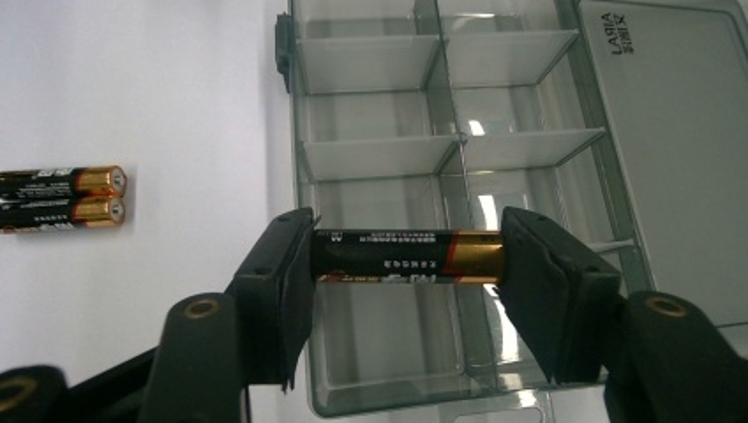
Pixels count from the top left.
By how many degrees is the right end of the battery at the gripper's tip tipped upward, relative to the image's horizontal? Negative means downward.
-1
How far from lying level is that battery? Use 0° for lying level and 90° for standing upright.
3 deg
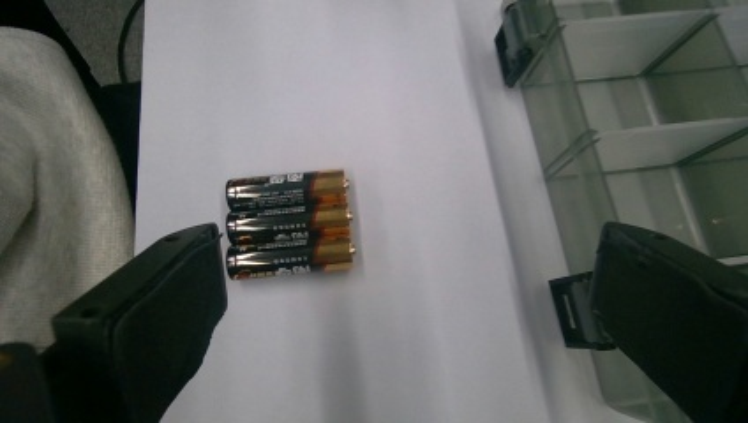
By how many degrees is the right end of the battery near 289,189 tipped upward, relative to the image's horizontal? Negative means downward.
7
